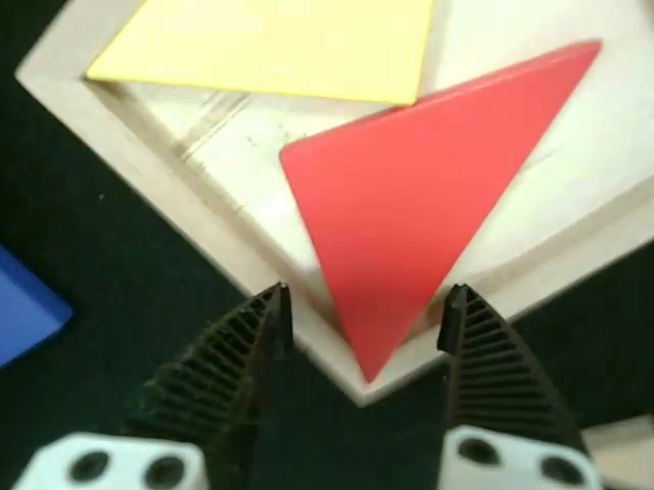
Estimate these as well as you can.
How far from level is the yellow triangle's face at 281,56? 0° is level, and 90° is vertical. 2°
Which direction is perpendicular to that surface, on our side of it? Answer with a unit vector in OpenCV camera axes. (-0.03, 0.44, -0.90)
